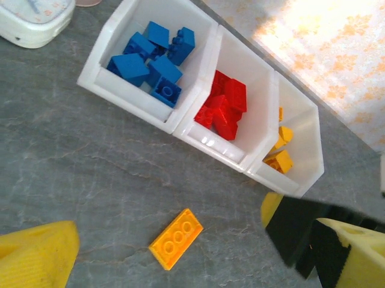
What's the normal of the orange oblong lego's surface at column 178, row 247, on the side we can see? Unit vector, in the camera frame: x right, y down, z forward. x=0.53, y=-0.37, z=-0.76
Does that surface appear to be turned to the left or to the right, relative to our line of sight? right
